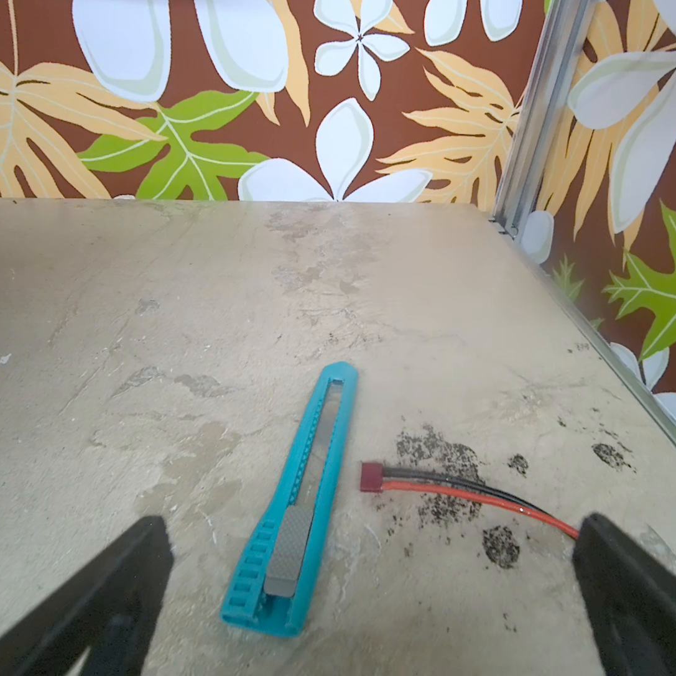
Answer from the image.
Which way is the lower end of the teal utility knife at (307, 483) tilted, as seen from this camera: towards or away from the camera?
towards the camera
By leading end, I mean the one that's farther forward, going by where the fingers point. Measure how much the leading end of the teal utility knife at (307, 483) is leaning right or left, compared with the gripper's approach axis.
right by 9 deg
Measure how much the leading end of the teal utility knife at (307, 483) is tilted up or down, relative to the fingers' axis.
up by 5 deg
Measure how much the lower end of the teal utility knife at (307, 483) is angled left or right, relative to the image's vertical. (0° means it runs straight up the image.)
left by 17 deg
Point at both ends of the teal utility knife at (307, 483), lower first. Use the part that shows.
(260, 635) and (345, 362)
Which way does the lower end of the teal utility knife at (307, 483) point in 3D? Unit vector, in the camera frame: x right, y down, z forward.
(-0.22, 0.58, -0.78)
